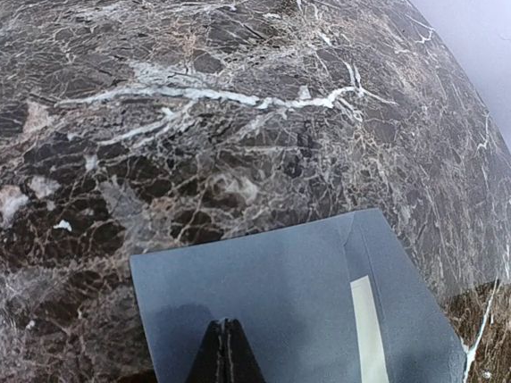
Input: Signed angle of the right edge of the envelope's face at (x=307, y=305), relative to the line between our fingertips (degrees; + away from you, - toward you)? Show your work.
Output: Normal (right, down, forward): x=0.46, y=-0.35, z=-0.82
Line between the fingertips: x=0.99, y=-0.02, z=0.11
Result: 22
